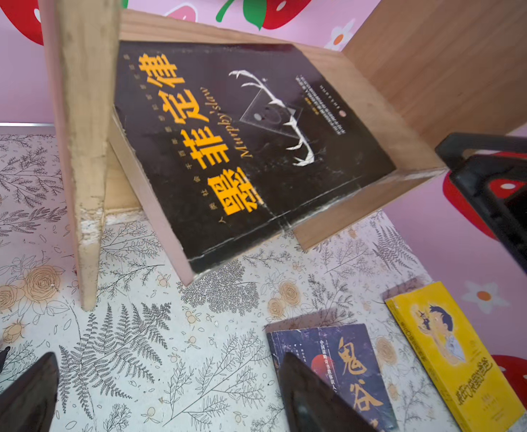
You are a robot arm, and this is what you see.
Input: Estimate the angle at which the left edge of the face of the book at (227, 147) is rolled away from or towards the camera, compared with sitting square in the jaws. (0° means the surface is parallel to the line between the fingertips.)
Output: Towards by 16 degrees.
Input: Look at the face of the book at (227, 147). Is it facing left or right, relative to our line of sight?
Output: Right.
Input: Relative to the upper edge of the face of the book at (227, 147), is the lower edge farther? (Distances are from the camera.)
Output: No.
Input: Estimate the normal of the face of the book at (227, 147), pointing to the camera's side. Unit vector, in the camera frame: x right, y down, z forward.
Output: (0.57, -0.48, -0.67)
